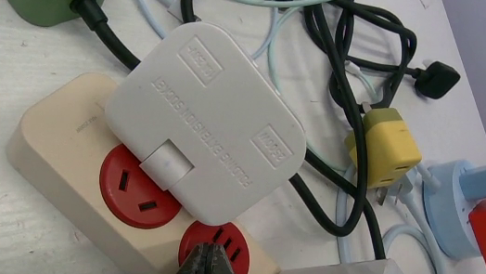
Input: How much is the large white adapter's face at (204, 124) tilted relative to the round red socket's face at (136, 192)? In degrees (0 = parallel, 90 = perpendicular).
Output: 54°
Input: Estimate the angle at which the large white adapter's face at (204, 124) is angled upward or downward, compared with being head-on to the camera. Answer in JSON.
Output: {"direction": "down", "degrees": 11}
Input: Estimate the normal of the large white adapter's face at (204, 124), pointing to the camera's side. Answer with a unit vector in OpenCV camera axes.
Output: (-0.07, 0.22, -0.97)
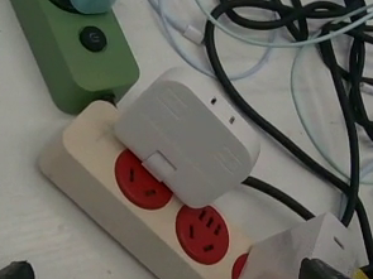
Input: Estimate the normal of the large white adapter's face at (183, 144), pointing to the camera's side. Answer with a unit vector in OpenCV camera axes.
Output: (-0.33, 0.50, -0.80)
